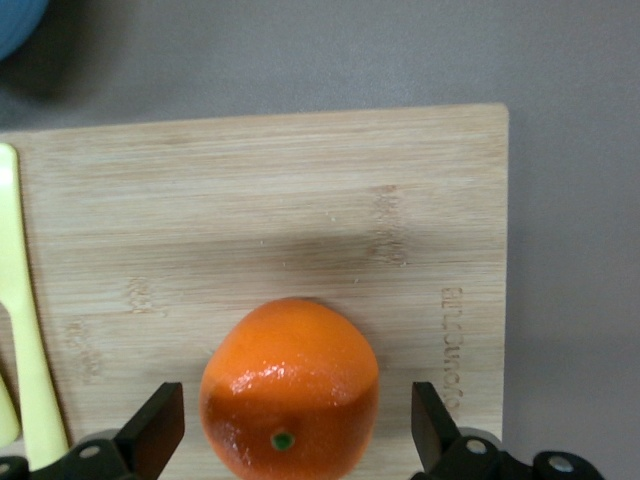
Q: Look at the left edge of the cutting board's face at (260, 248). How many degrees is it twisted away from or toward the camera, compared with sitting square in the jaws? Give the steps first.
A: Normal (right, down, forward): [-0.04, 0.14, -0.99]
Line between the fingertips: [1.00, -0.02, -0.01]
Result: 2 degrees away from the camera
